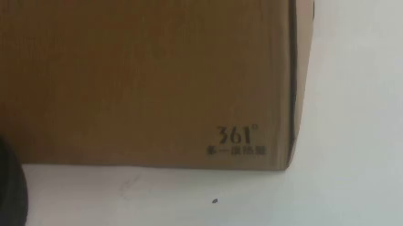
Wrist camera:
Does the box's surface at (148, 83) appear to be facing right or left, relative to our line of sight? left
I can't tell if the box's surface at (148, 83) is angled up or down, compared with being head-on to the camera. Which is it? down
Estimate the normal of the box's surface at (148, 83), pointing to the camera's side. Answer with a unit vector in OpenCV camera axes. (-0.17, 0.56, -0.81)
